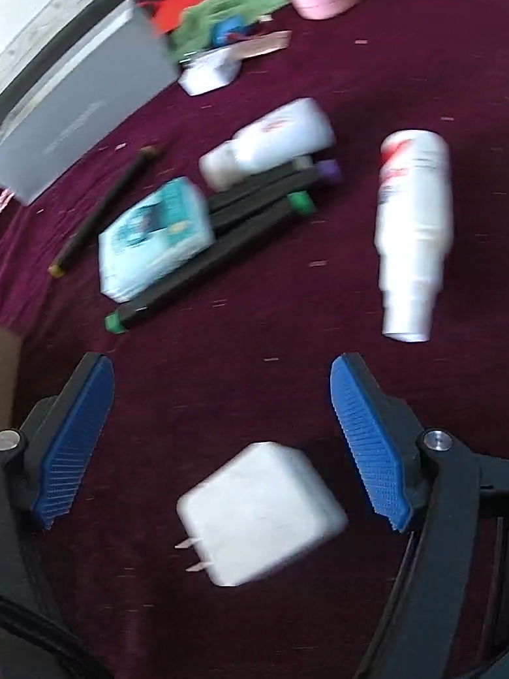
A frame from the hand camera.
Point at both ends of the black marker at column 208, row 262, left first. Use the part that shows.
column 108, row 330 and column 308, row 195

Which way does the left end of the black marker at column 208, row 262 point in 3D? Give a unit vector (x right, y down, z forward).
(-0.82, 0.47, 0.32)

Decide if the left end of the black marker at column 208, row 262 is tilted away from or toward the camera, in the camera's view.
Away

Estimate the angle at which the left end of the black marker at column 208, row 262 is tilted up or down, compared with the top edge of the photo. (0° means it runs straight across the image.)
Down by 34 degrees

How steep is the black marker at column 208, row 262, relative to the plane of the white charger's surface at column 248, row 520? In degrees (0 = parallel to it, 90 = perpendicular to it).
0 degrees

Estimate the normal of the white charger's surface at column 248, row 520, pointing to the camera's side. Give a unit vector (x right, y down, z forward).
(-0.51, -0.35, -0.79)

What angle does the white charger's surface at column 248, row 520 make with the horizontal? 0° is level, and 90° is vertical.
1 degree

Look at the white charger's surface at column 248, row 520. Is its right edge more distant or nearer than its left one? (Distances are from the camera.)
Nearer

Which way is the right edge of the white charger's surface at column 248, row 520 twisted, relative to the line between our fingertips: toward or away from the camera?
Toward

